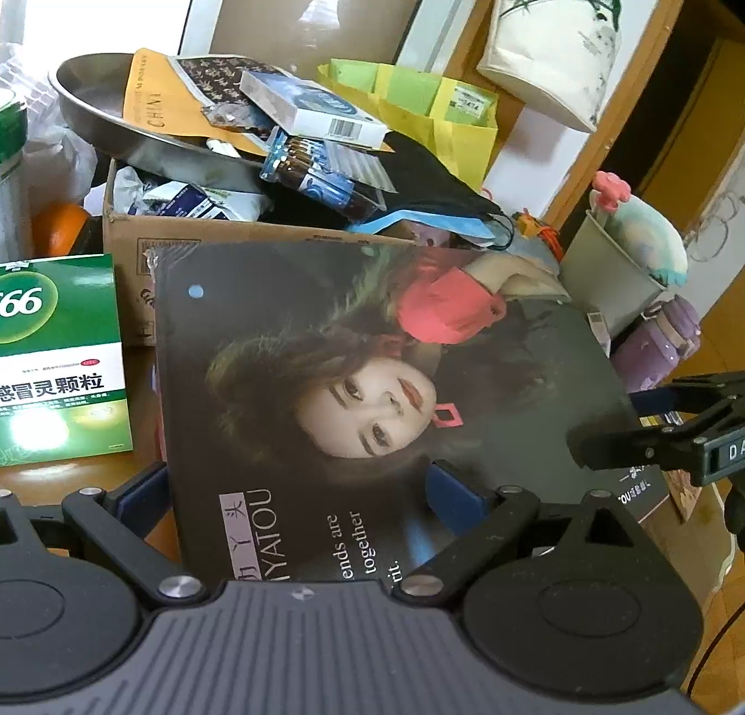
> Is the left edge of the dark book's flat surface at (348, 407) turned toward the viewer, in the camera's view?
Yes
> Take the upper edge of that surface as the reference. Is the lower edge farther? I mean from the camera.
No
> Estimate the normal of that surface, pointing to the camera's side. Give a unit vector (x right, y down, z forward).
(0.35, -0.57, -0.74)
